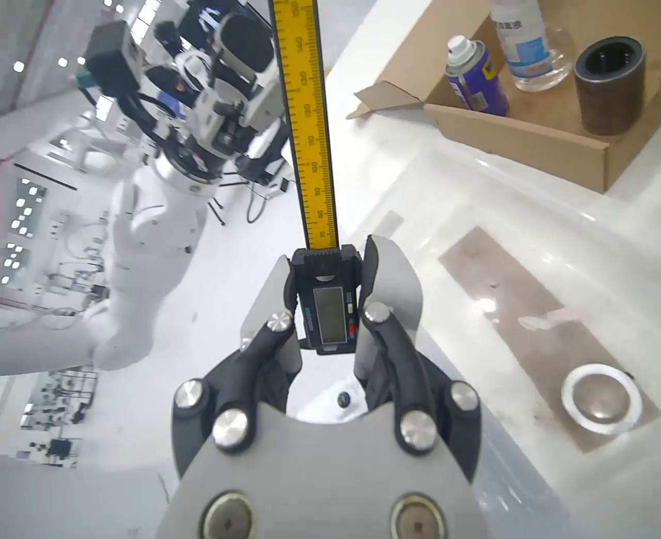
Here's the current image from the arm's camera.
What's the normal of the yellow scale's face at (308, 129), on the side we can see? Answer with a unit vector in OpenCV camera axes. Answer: x=0.02, y=0.54, z=-0.84
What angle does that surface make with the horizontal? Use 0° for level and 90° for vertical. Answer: 68°
